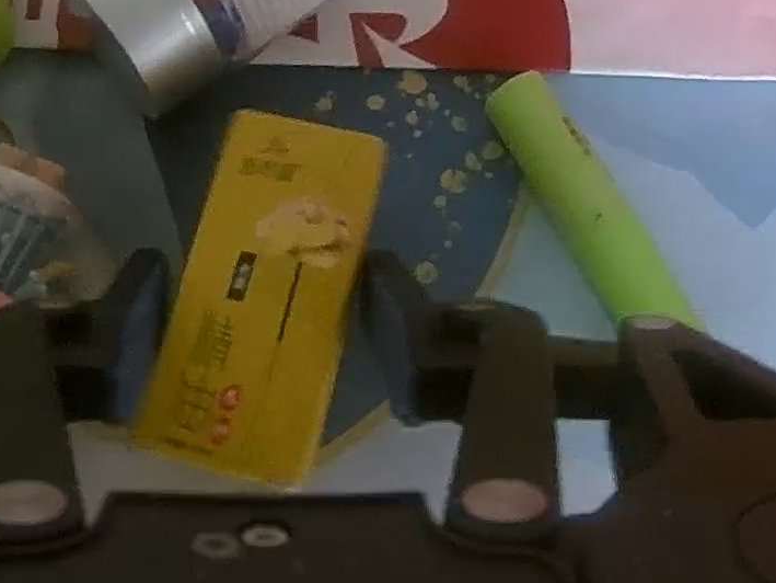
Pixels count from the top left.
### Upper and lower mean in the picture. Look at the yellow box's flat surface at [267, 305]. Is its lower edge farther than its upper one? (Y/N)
N

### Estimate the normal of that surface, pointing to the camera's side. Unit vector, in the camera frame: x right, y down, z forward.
x=0.06, y=-0.28, z=-0.96

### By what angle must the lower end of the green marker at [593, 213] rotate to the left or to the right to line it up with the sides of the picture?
turn it left by 33°

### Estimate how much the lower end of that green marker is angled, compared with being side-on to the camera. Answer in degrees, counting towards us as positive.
14

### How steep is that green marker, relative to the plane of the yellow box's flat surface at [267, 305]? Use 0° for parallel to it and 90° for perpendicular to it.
4°

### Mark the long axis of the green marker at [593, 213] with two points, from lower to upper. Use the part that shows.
[675, 346] and [506, 82]

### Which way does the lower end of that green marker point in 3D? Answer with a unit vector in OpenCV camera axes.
x=0.44, y=0.85, z=-0.29

